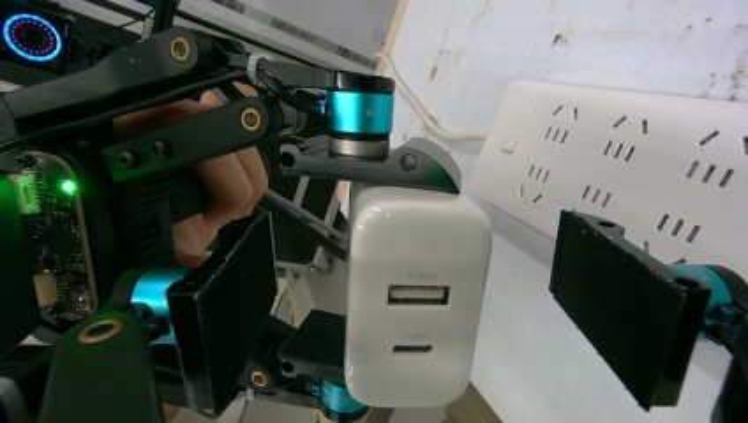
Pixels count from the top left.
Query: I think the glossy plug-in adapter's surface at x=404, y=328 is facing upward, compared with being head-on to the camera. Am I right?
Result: no
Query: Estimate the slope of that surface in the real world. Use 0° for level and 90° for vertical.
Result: 68°
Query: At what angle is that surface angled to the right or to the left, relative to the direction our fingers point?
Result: 1° to the left
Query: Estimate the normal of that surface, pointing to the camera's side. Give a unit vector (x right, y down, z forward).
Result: x=-0.01, y=0.30, z=-0.95
